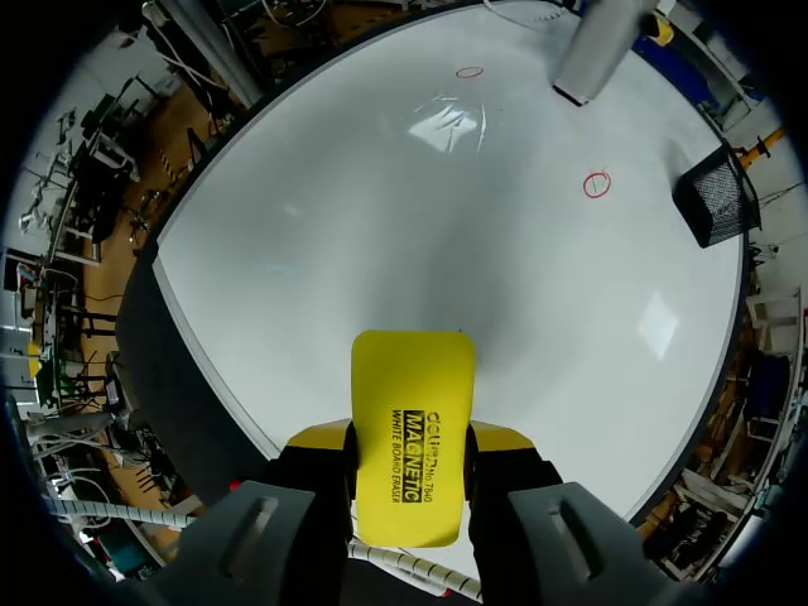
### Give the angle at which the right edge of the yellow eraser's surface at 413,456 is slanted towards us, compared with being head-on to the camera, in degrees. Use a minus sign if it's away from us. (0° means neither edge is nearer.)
1

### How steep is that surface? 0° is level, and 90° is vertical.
6°.

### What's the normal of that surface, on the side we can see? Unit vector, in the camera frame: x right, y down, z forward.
(-0.04, -0.19, -0.98)

